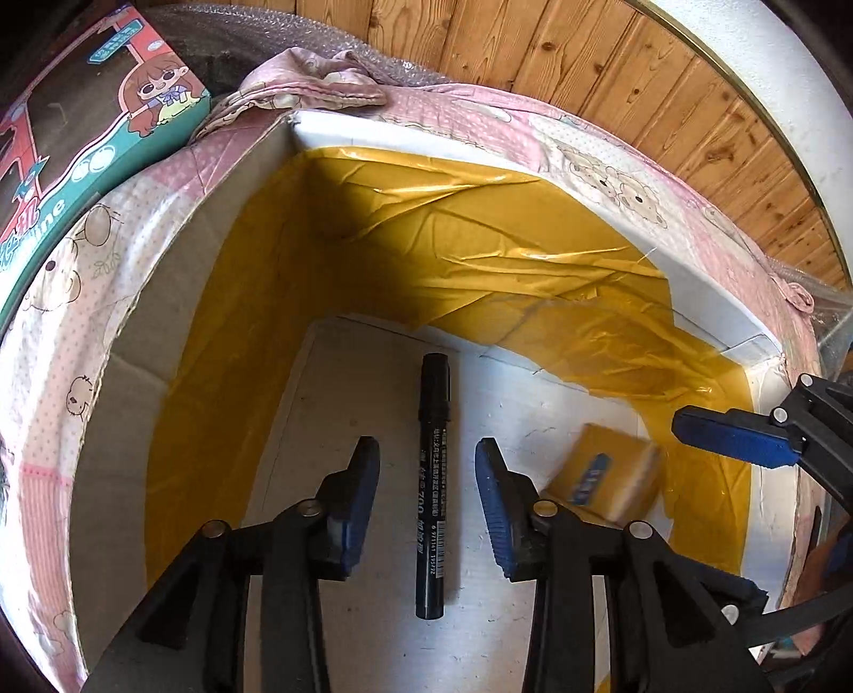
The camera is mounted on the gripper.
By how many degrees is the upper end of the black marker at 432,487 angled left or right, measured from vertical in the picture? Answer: 2° right
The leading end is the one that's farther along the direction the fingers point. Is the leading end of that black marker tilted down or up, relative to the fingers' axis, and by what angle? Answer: 55° up
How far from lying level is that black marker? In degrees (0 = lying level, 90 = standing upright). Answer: 1°
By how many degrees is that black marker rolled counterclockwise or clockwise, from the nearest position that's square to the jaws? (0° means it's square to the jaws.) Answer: 2° clockwise
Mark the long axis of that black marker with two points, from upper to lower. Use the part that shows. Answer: 435,353 and 427,619
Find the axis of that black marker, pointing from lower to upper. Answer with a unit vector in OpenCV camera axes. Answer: [0.03, -0.92, 0.39]
